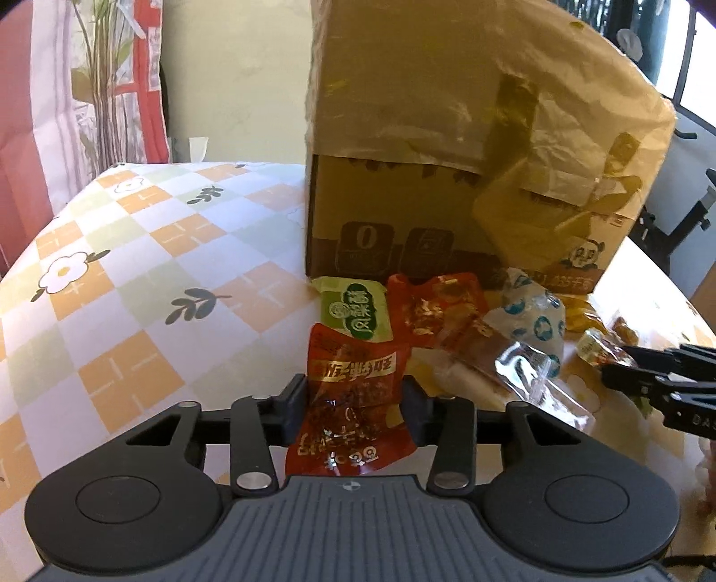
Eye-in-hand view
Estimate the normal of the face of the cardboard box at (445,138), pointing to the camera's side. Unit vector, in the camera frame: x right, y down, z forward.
x=0.09, y=0.66, z=-0.74
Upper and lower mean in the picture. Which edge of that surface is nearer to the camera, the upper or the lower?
the upper edge
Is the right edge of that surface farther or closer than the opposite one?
farther
